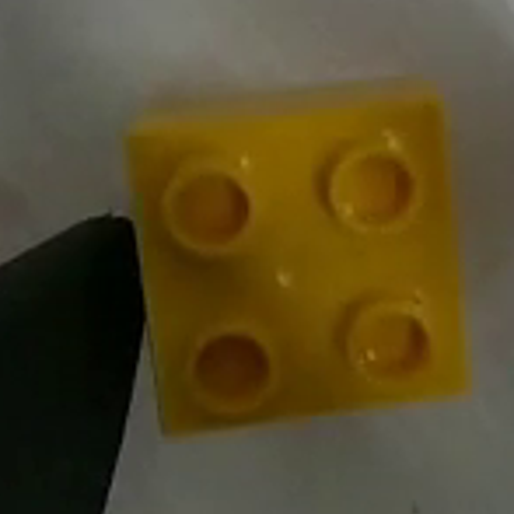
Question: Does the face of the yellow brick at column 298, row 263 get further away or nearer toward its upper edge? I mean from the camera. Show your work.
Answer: Normal (right, down, forward): [0.03, 0.20, -0.98]
Result: Nearer.

